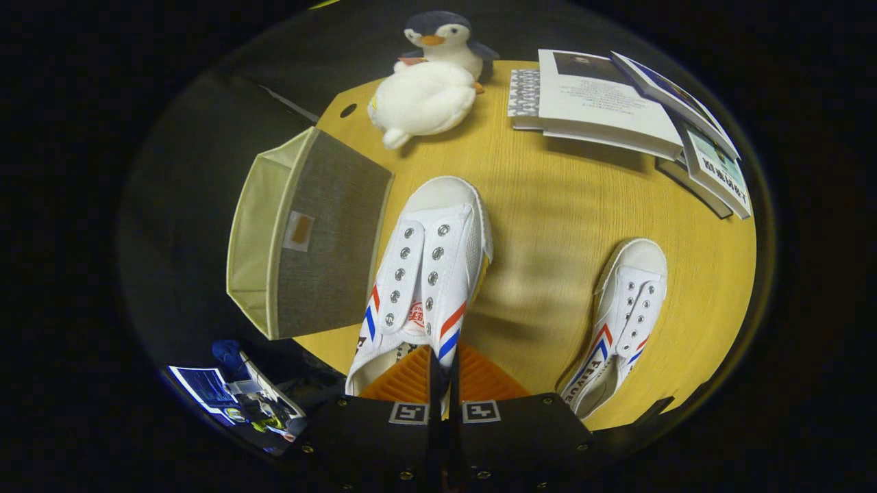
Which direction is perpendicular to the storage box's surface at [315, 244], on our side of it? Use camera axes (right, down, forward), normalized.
(0.93, 0.11, -0.35)

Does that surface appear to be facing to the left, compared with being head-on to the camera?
no

